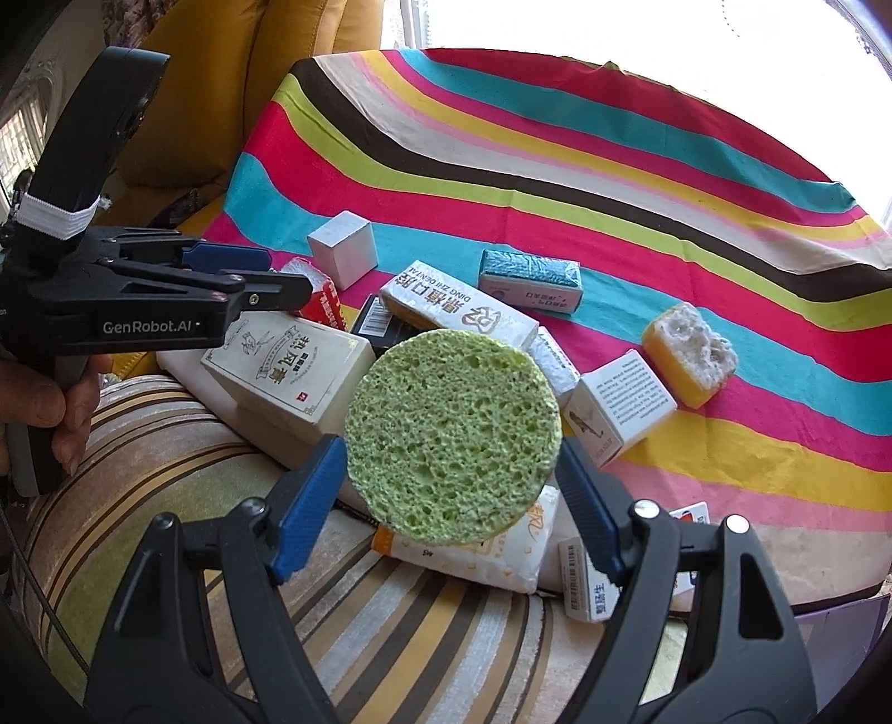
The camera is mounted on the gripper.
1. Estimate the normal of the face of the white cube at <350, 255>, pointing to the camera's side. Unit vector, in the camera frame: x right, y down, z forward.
x=0.77, y=0.52, z=-0.36
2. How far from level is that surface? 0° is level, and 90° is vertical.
88 degrees
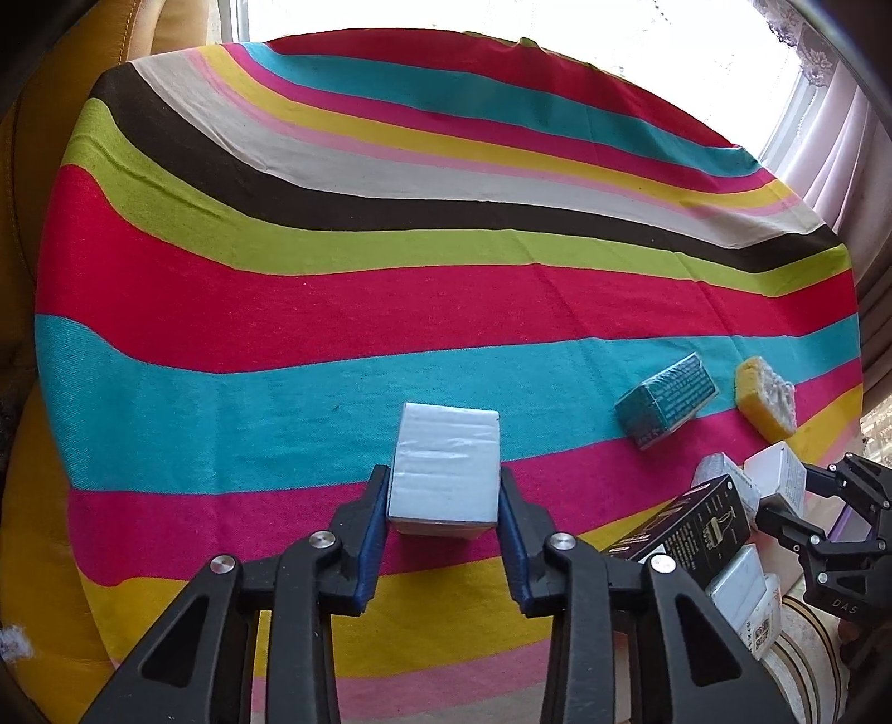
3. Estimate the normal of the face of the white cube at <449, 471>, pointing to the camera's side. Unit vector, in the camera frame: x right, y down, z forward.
x=0.11, y=-0.50, z=-0.86
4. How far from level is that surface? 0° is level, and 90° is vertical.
2 degrees
